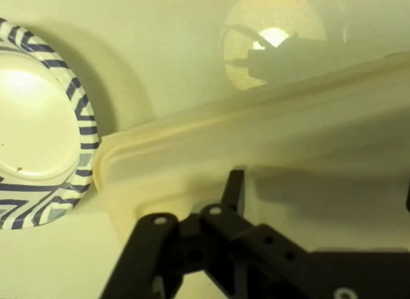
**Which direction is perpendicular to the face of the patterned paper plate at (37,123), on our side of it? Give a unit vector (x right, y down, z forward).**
[-0.23, 0.27, -0.93]

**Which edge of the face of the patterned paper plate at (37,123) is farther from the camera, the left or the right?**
Left

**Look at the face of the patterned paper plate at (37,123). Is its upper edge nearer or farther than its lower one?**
Nearer

